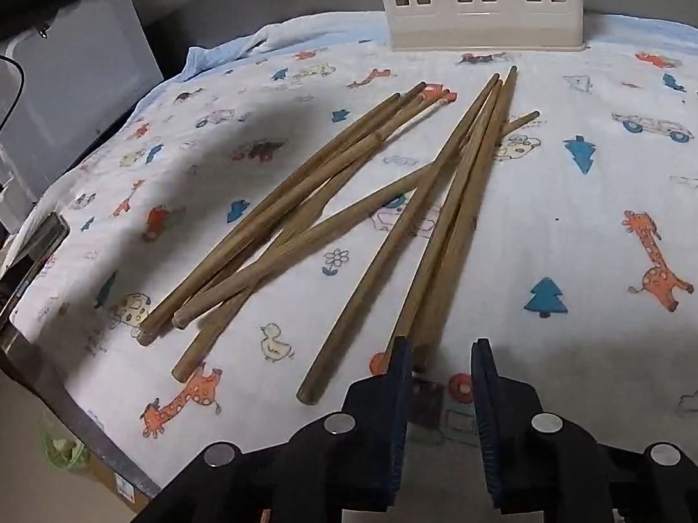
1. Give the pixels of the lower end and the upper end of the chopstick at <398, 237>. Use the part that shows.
<301, 402> and <500, 76>
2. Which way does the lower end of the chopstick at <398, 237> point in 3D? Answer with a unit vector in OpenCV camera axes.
x=-0.50, y=0.76, z=-0.43
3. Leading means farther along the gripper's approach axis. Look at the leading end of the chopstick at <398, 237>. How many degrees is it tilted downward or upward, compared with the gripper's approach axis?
39 deg upward
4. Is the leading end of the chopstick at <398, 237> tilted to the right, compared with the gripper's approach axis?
yes
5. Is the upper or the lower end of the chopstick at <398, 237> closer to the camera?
the lower end
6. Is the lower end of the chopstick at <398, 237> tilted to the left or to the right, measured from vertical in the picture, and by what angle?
31 deg to the left
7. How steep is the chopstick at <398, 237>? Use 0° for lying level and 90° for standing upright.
2 deg
